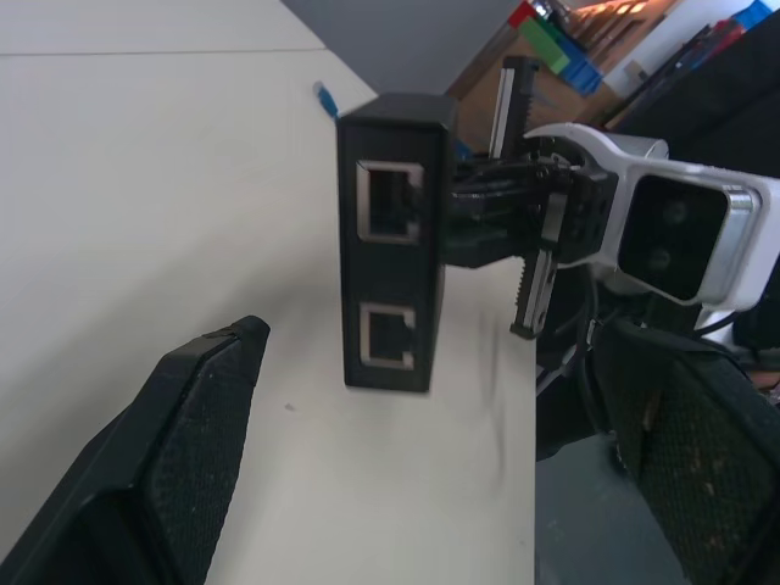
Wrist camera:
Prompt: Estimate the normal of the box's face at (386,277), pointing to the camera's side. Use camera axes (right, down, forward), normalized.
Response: x=-0.09, y=0.40, z=-0.91

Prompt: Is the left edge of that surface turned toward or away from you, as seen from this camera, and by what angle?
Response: away by 6°

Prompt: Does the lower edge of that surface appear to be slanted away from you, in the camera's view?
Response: yes

